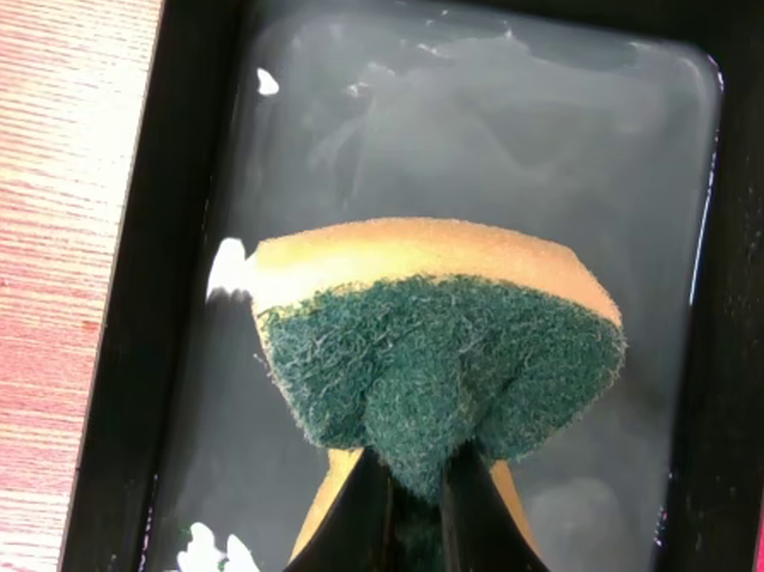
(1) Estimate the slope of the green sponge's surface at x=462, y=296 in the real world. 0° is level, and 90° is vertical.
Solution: 28 degrees
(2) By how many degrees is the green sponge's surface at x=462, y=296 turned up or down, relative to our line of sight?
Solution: down by 28 degrees
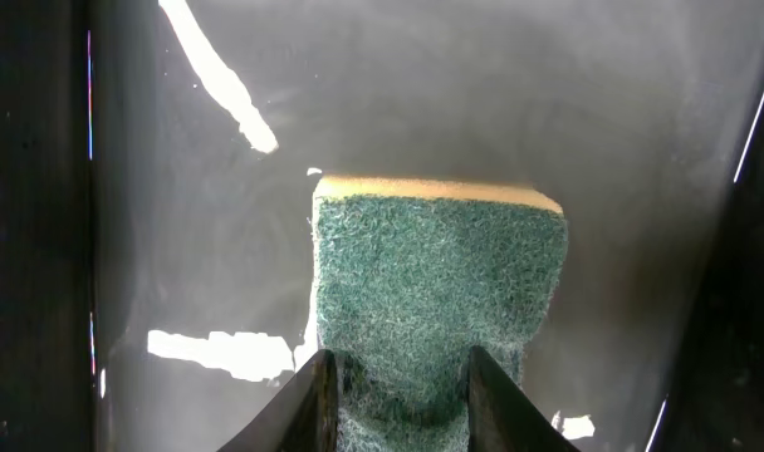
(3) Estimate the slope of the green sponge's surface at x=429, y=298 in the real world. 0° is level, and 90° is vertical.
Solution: 1 degree
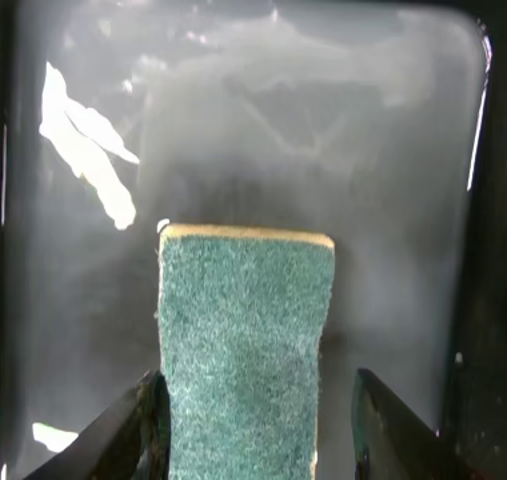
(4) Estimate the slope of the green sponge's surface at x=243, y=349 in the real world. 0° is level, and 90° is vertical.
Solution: 3 degrees
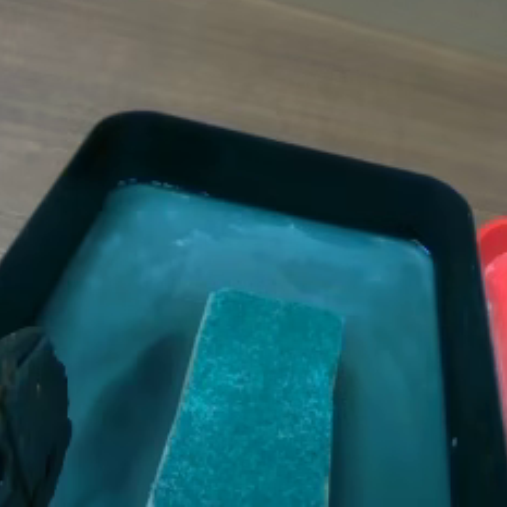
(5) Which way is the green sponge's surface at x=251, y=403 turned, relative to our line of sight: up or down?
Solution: up
